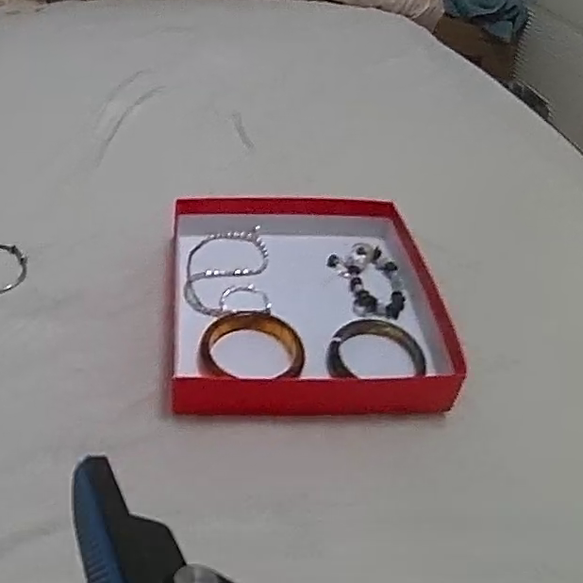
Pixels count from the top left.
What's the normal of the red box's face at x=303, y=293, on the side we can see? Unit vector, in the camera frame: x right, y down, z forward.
[0.12, -0.76, -0.64]
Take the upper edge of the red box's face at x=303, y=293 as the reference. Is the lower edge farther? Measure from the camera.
no
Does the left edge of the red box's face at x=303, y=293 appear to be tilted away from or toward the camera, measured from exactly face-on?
toward
